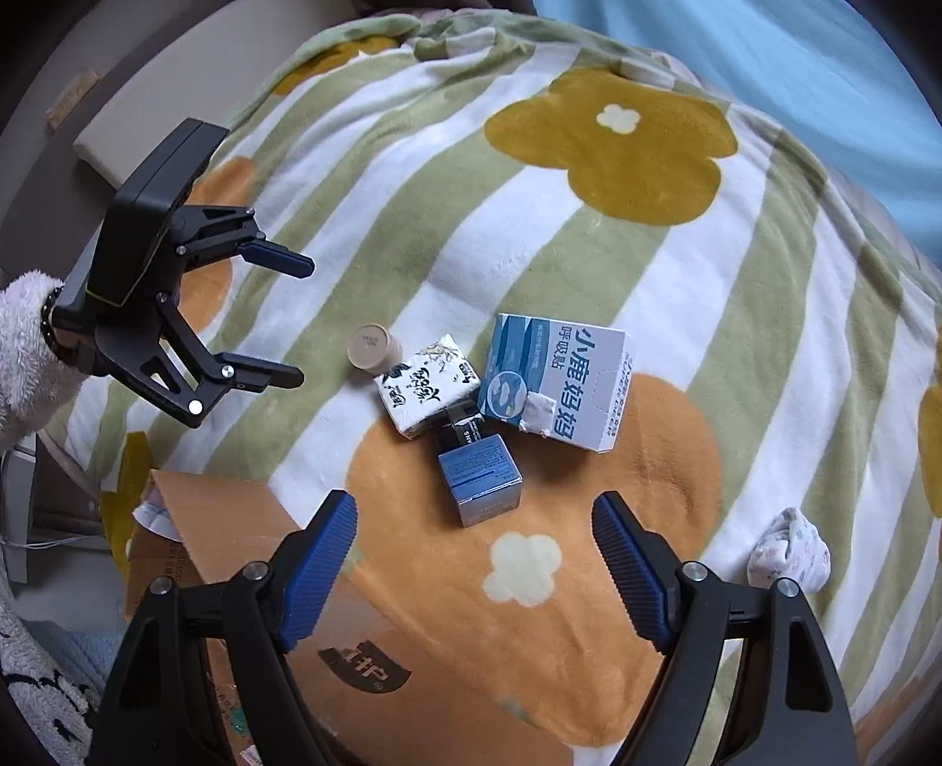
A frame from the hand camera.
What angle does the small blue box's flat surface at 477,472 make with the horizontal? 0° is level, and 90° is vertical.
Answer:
26°
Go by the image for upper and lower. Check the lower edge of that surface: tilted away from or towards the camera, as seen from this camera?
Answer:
Towards the camera
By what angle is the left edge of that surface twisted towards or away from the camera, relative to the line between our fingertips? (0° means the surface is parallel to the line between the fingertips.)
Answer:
5° away from the camera
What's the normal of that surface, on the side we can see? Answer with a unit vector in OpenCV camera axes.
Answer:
[-0.08, -0.66, -0.75]
